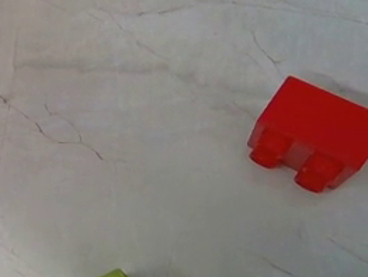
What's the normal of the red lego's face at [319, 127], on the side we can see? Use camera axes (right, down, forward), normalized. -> x=-0.01, y=-0.27, z=-0.96
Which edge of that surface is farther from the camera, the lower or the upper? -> upper
